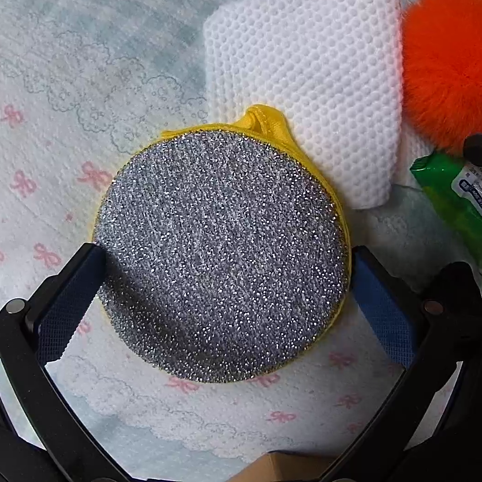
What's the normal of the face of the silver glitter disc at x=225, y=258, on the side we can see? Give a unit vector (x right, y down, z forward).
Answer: [-0.06, 0.18, -0.98]
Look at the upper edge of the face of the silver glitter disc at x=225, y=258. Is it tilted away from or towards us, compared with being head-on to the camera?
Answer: towards
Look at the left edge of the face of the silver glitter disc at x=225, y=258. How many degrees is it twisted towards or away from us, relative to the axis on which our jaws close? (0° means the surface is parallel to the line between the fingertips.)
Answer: away by 7 degrees
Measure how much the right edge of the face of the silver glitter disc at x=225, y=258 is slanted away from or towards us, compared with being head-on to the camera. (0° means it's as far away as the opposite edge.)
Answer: towards by 7 degrees
